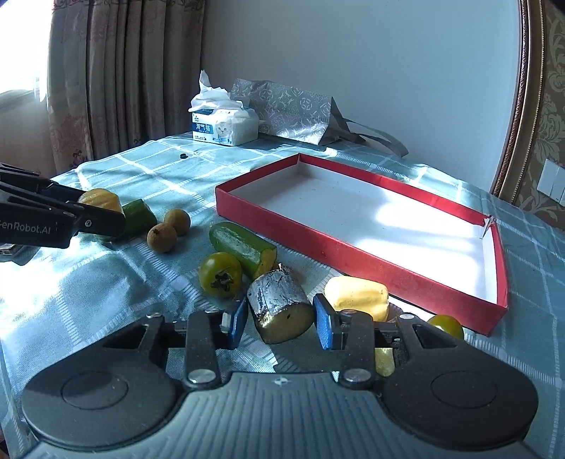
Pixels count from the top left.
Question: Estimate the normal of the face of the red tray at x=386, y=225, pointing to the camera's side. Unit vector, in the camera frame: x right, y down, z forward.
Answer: [0.04, -0.80, -0.60]

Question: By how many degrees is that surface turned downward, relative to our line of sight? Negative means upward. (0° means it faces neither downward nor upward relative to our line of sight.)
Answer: -57

